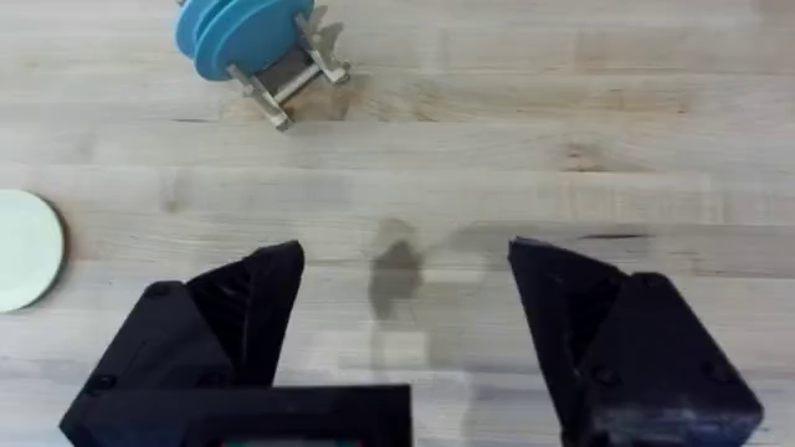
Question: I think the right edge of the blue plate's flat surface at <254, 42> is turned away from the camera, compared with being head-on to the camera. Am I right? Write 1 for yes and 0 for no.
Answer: 1

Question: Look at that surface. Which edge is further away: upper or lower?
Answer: The lower edge

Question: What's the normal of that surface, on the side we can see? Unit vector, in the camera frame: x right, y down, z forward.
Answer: x=0.61, y=0.80, z=0.03

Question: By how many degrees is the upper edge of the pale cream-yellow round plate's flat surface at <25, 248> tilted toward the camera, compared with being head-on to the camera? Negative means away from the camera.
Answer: -3

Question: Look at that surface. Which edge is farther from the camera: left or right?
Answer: The left edge

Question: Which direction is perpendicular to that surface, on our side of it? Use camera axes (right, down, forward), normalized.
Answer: x=-0.08, y=-0.08, z=-0.99

